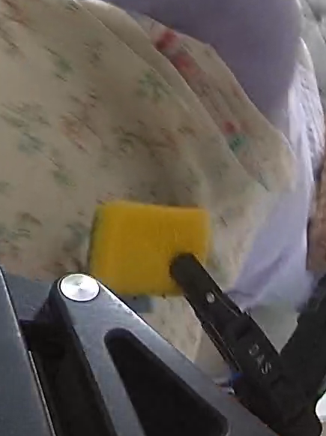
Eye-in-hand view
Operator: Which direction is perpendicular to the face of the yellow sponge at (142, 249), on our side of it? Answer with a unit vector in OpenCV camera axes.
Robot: x=0.42, y=-0.02, z=-0.91
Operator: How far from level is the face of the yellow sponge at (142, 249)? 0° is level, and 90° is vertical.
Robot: 43°
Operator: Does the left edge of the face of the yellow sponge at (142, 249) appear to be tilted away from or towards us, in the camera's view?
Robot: towards
